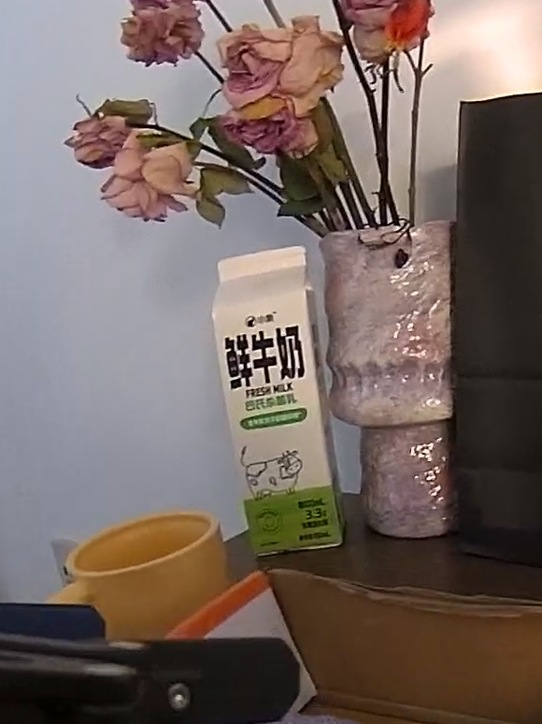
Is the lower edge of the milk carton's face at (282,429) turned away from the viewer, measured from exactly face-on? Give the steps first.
Normal (right, down, forward): [-0.14, 0.09, -0.99]
Result: Yes
